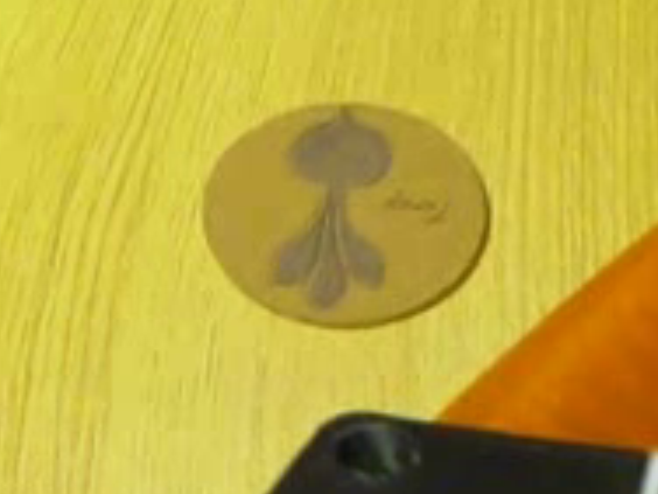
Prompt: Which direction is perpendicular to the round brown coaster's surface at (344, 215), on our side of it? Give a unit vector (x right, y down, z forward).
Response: x=-0.26, y=-0.44, z=-0.86

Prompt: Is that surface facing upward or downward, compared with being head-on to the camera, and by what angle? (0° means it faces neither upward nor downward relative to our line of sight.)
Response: 29 degrees up

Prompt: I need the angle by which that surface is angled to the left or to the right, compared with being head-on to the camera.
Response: 16 degrees left

